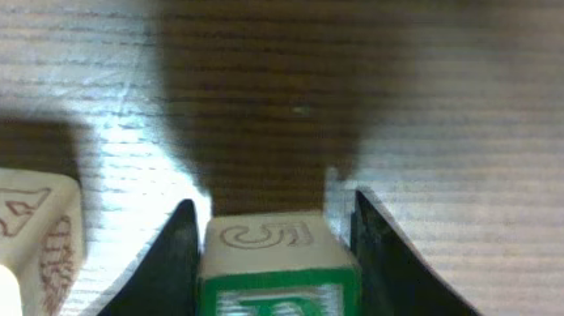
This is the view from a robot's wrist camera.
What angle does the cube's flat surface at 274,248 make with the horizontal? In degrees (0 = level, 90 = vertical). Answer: 76 degrees.
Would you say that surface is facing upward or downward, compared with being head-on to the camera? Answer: Upward.
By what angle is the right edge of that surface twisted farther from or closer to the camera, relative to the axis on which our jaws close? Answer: Closer to the camera by 1 degree.
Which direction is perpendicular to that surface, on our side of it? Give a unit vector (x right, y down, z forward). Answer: (-0.01, -0.96, -0.27)
